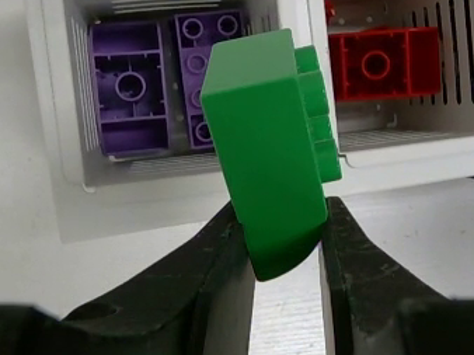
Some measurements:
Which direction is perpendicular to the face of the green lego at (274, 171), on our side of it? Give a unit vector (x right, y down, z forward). x=-0.07, y=0.54, z=-0.84
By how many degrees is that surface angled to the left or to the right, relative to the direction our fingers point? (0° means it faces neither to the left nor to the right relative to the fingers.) to the right by 2°
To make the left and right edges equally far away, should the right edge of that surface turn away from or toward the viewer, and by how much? turn it away from the viewer by 1°
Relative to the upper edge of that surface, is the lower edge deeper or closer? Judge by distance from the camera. deeper
